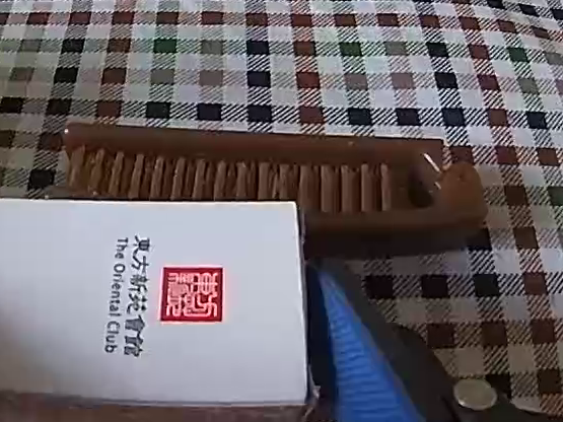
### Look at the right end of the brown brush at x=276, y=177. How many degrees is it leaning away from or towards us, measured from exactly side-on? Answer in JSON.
{"direction": "away", "degrees": 1}

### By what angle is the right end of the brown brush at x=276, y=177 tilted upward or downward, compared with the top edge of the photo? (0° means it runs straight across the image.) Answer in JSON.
{"direction": "down", "degrees": 7}

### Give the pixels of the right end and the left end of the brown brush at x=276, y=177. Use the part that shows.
x=488, y=199 and x=61, y=149

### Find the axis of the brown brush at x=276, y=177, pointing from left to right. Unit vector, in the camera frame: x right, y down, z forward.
[0.99, 0.13, 0.03]

